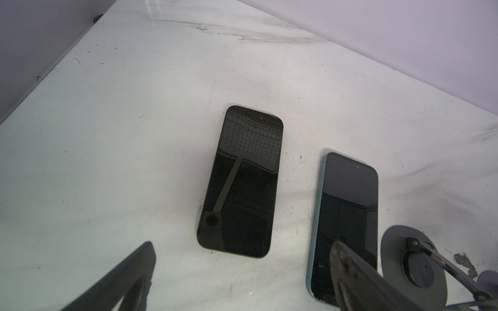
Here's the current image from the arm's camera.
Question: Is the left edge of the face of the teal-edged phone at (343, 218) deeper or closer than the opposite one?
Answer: closer

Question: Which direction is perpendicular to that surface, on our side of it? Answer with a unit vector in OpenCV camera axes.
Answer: [0.20, -0.32, -0.93]

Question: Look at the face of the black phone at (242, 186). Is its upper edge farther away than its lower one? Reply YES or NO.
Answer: YES

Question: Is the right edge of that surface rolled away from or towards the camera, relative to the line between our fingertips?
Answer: away

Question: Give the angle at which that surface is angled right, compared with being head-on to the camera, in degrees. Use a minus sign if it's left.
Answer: 12

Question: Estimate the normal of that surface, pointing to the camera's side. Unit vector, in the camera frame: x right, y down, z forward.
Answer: [0.23, -0.31, -0.92]

